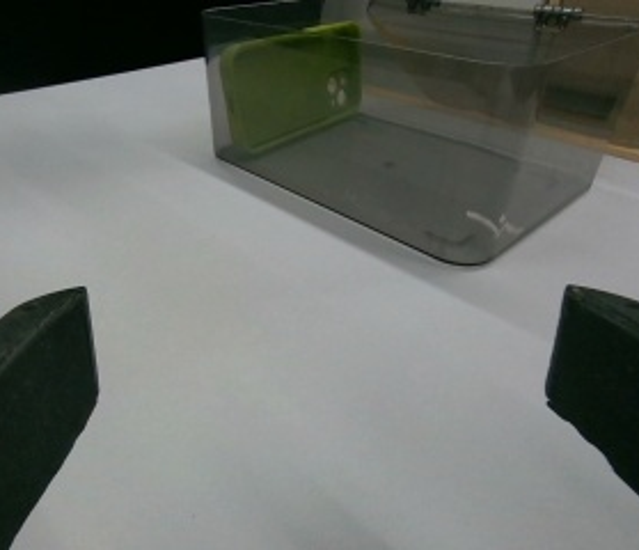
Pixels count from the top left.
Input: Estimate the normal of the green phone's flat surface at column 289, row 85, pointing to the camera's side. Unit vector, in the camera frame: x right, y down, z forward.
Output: [-0.71, 0.40, -0.58]
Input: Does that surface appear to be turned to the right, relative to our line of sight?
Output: No.
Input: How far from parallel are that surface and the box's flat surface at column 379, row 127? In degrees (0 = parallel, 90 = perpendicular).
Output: 1°.
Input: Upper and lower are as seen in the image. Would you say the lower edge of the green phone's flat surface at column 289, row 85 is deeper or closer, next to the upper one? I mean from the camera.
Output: Deeper.
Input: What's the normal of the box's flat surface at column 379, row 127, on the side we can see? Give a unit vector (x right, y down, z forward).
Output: [-0.70, 0.40, -0.59]
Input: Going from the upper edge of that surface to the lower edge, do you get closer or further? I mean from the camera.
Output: Further.
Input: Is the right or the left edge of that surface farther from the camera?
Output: The left edge.
